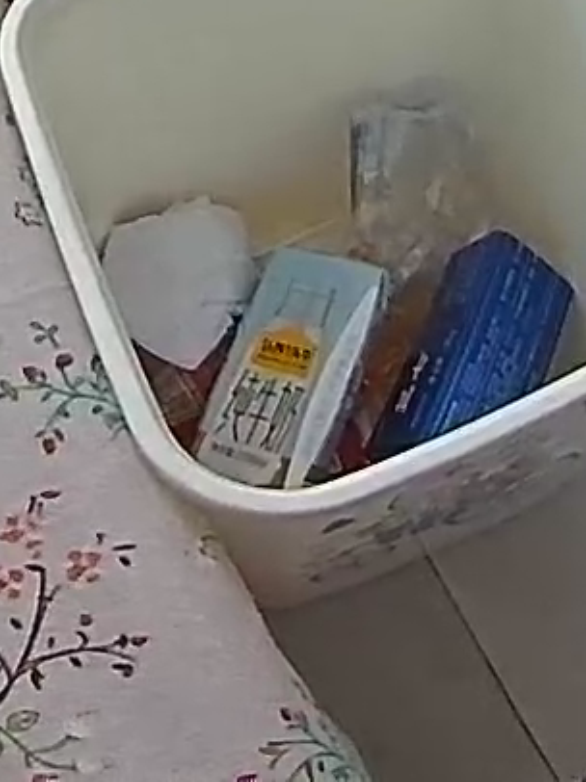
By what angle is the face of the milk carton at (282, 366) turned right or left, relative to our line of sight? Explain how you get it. Normal (right, down, forward): x=-0.28, y=-0.18, z=-0.94
Result: 17 degrees left
